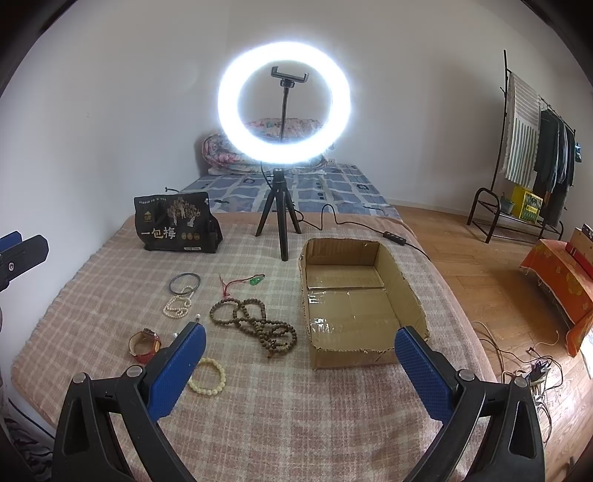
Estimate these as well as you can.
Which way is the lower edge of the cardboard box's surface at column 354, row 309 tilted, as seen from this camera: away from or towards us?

towards

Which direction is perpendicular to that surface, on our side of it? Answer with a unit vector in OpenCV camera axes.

x=0.02, y=-0.86, z=-0.50

